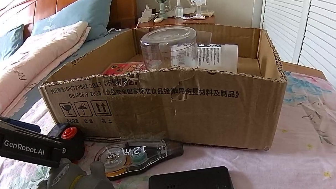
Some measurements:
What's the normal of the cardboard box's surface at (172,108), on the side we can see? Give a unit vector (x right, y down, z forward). [-0.28, 0.49, -0.82]
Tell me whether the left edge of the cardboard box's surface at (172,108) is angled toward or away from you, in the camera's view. away from me
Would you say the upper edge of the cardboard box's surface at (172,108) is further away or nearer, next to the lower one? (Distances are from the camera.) nearer
